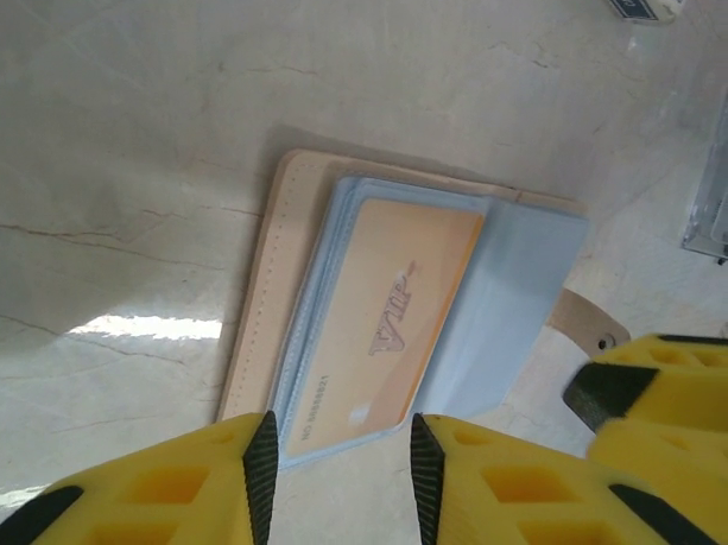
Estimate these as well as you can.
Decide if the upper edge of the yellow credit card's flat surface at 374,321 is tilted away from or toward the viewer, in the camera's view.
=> Toward.
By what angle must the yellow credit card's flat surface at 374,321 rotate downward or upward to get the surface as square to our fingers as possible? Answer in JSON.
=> {"turn": "up", "degrees": 4}
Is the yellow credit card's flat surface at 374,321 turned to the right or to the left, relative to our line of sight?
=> Right.
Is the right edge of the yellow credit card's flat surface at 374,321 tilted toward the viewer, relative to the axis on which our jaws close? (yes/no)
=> No.
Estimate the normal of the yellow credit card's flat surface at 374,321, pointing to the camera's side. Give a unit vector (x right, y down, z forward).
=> (0.60, 0.42, -0.68)
